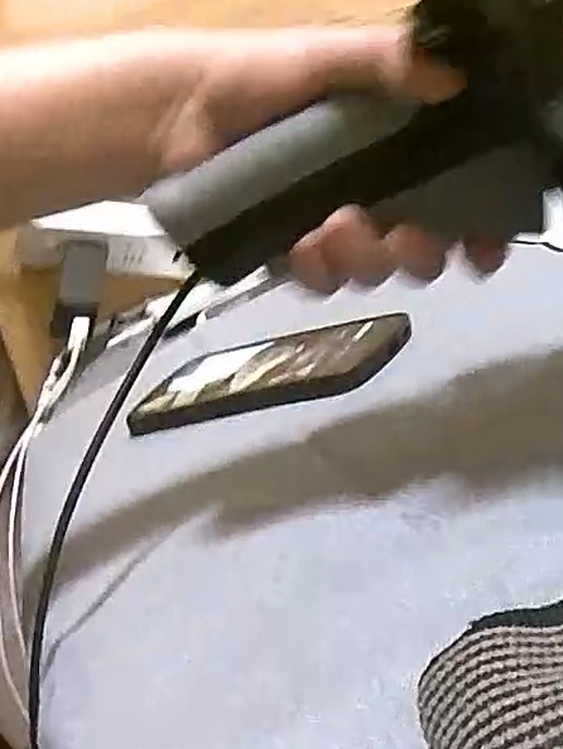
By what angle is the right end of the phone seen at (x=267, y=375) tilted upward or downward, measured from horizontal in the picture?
14° upward
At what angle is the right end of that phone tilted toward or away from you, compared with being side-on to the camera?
33° toward me
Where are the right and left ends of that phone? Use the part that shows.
(x=412, y=342) and (x=125, y=416)
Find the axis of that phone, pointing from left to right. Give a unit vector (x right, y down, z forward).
(0.84, -0.15, -0.52)
